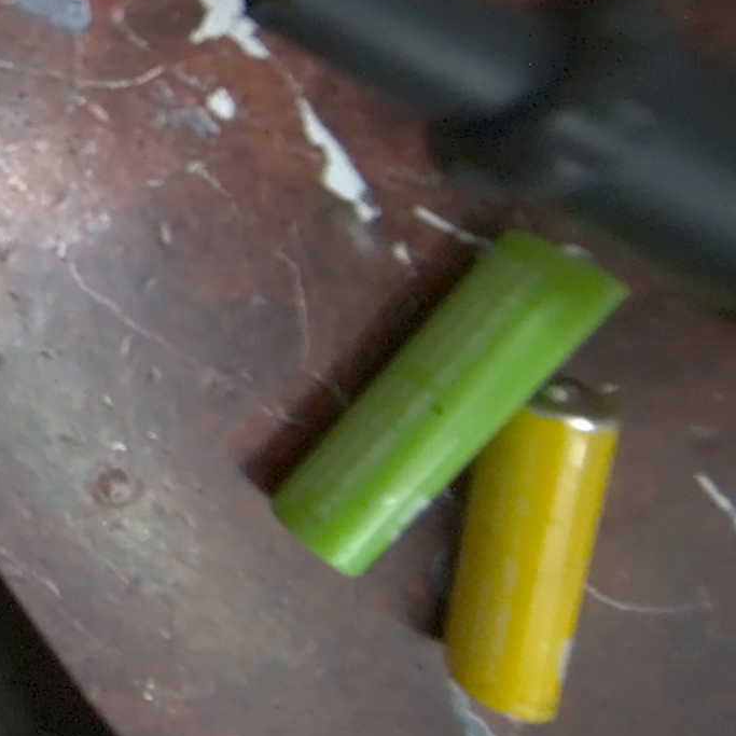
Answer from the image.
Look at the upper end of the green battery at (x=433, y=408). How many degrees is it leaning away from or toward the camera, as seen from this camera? Toward by 3°
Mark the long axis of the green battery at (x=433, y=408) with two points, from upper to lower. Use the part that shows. (x=566, y=251) and (x=313, y=552)
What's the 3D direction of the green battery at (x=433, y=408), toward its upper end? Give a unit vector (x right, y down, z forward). [0.58, -0.82, -0.05]
